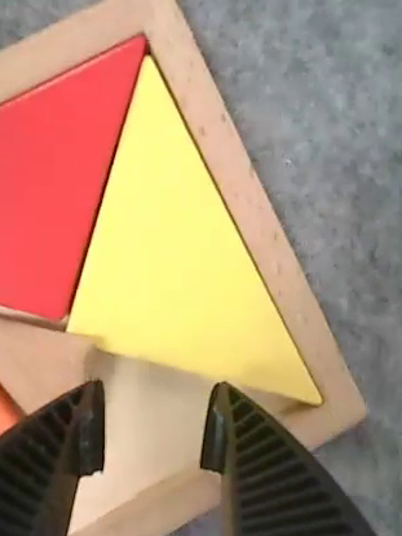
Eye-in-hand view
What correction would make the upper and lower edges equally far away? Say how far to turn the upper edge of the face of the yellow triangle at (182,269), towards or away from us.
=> turn it away from us by 4°
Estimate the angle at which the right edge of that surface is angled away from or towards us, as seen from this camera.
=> away from us by 13°
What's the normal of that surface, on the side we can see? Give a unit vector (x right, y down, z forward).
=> x=0.26, y=0.06, z=-0.96
